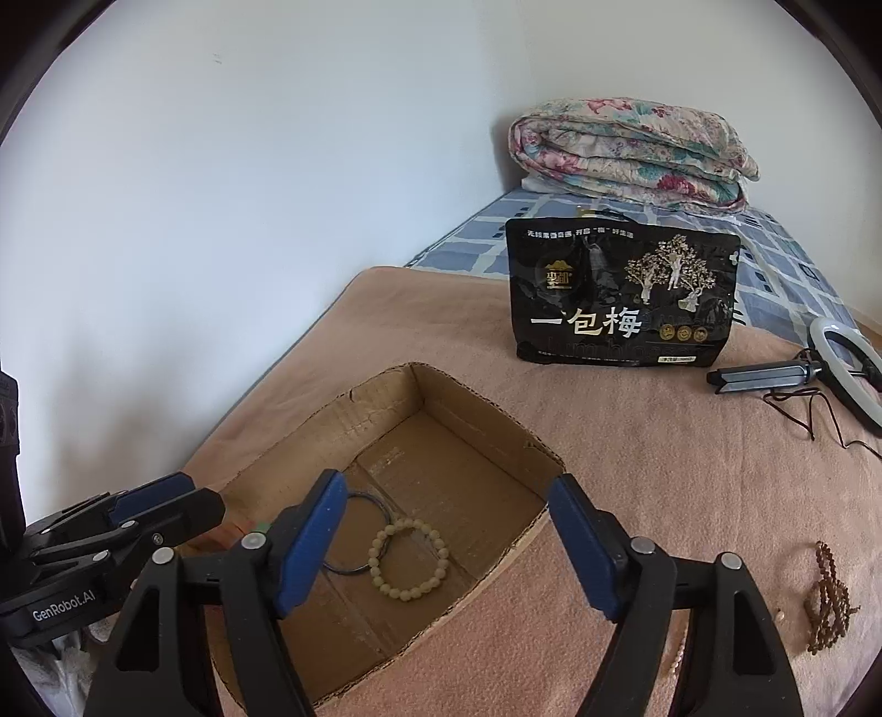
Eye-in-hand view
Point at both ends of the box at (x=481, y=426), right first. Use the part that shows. (x=555, y=483) and (x=407, y=369)
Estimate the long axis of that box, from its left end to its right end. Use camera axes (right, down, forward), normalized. [0.64, 0.43, -0.63]
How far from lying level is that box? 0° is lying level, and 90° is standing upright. 2 degrees
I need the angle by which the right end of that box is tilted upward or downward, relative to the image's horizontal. 38 degrees downward
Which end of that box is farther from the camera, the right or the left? the left end
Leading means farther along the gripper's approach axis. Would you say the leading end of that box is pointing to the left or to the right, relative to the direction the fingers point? to the left
